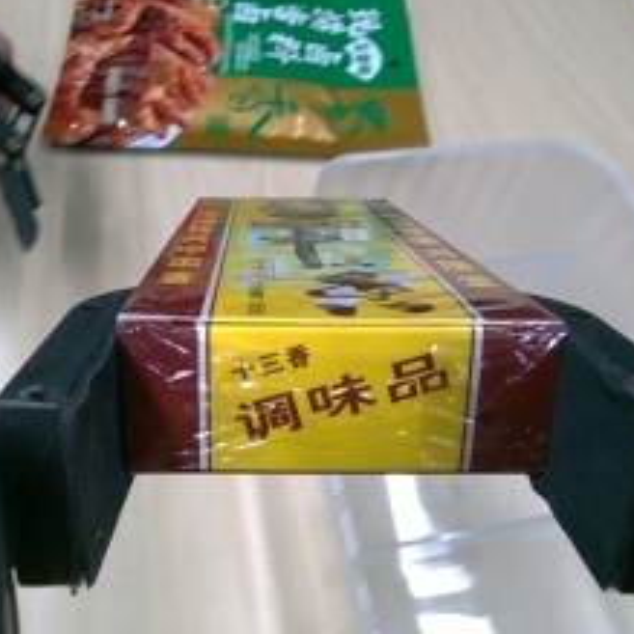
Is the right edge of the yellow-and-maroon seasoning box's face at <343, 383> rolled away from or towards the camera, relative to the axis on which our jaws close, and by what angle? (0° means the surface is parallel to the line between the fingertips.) 1° away.
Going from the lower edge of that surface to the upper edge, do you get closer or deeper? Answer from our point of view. Closer.
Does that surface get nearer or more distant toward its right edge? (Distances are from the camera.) More distant.
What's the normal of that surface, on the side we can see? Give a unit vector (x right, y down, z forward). [0.11, 0.29, -0.95]
